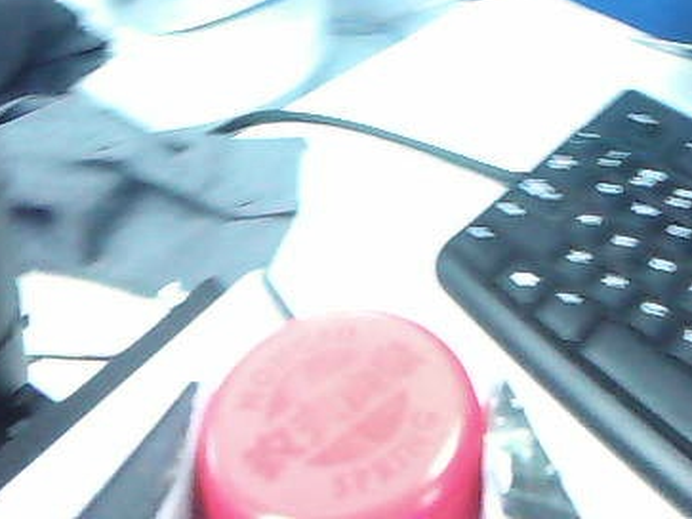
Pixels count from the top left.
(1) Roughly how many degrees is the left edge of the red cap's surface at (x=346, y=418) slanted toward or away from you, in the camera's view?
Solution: away from me by 4 degrees
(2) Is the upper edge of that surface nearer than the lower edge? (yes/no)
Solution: no
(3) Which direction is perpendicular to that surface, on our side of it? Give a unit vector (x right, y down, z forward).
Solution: x=-0.06, y=-0.73, z=-0.69
